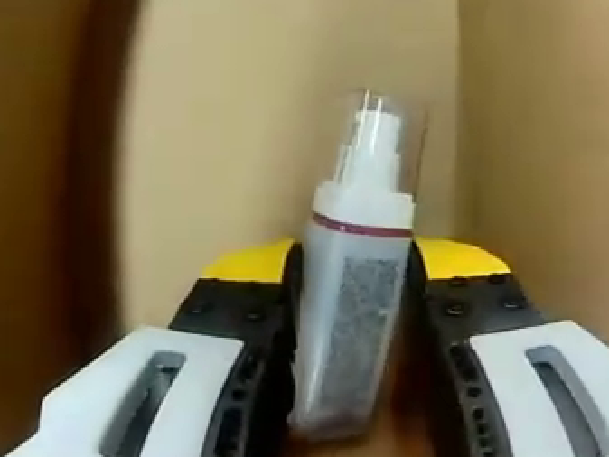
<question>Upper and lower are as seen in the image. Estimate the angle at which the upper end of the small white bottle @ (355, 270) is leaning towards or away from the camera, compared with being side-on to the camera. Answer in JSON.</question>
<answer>{"direction": "away", "degrees": 8}</answer>
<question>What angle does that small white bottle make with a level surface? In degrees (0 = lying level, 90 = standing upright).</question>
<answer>21°</answer>
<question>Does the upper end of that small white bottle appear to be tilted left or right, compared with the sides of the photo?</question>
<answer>right</answer>
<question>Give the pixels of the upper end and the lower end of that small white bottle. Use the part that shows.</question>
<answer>(382, 93) and (325, 441)</answer>
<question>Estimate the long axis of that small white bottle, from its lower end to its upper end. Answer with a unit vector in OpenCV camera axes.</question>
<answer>(0.21, -0.96, 0.19)</answer>
